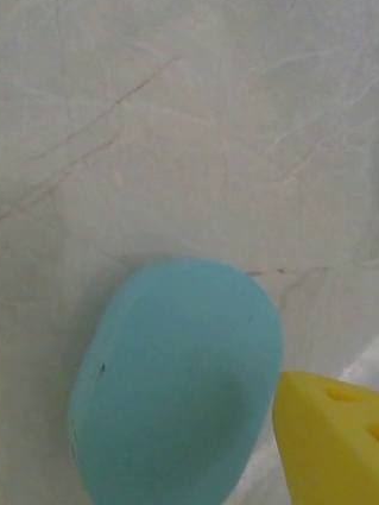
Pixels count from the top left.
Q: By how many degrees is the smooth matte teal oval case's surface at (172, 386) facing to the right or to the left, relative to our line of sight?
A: 20 deg to the right.
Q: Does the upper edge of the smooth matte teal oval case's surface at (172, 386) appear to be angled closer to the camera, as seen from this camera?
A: Yes.
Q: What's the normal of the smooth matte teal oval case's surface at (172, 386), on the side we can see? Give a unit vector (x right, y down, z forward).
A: [0.37, 0.07, -0.93]
